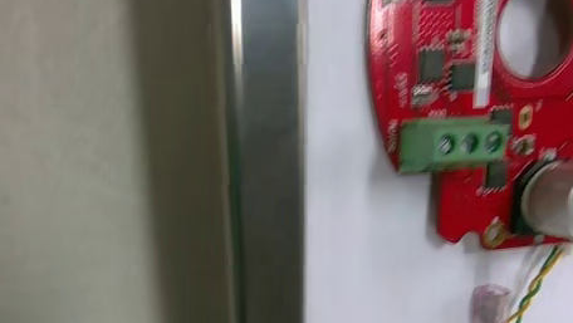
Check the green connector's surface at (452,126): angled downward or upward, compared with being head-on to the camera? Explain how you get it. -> Normal (right, down, forward): [0.35, -0.12, -0.93]
Result: Up.
